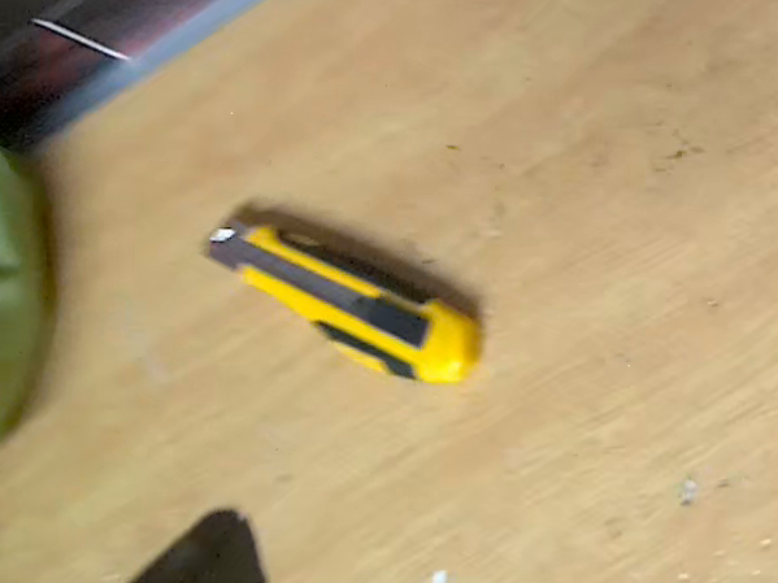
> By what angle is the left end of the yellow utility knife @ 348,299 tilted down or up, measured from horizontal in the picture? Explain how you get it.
Ends: left 217,226; right 473,368
Result: 29° up.
